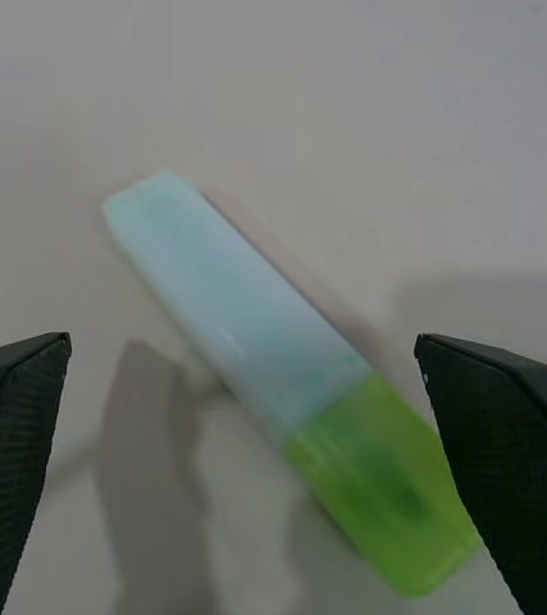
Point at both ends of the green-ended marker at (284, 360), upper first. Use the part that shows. (132, 179) and (458, 569)
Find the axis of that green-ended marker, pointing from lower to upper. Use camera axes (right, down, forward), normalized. [-0.60, -0.69, 0.40]
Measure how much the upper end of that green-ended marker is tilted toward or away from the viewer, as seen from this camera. 23 degrees away from the viewer
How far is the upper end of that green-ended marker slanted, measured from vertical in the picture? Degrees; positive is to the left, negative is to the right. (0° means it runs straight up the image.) 40
